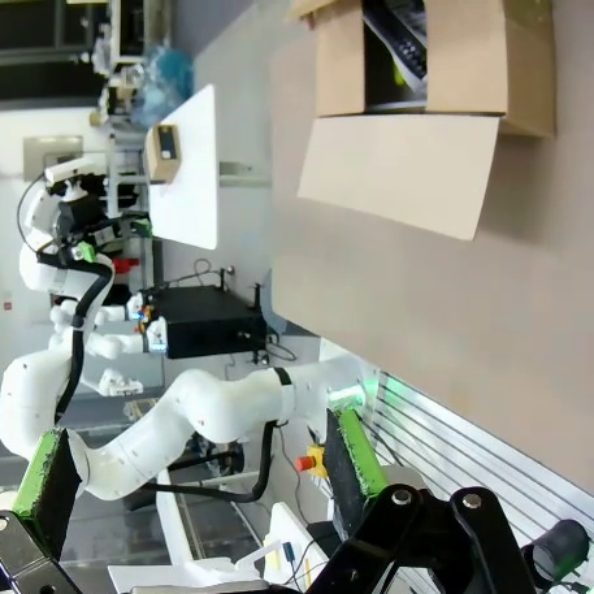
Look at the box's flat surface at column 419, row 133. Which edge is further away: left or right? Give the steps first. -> Normal (right, down, forward): [-0.87, 0.05, -0.48]
Result: left
